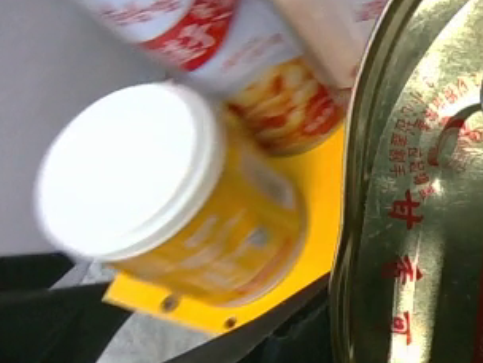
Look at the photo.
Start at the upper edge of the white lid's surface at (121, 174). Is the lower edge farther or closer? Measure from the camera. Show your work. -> Normal (right, down, forward): [-0.52, -0.39, -0.76]
Result: closer
